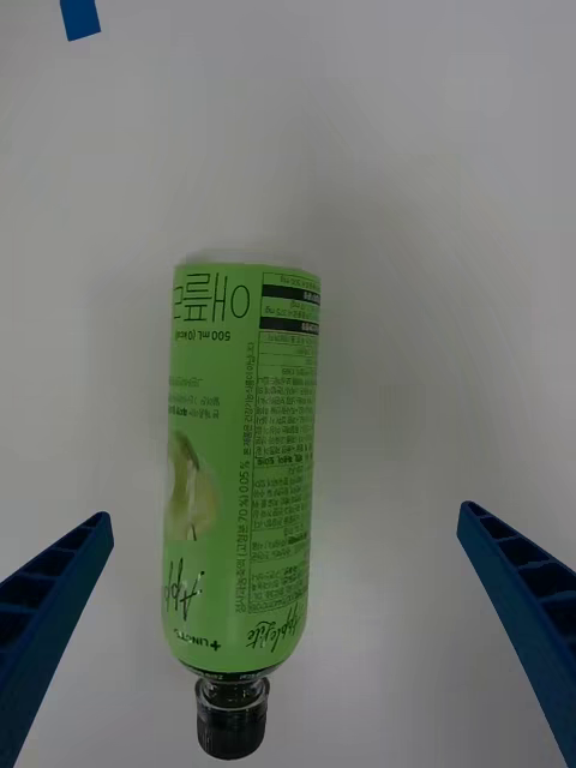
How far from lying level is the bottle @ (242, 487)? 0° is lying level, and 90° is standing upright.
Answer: 1 degree
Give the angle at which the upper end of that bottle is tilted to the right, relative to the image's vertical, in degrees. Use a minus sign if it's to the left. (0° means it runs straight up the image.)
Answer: 3
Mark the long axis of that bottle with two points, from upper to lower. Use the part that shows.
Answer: (253, 263) and (228, 760)
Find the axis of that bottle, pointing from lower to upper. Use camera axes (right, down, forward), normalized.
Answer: x=0.05, y=-1.00, z=0.00
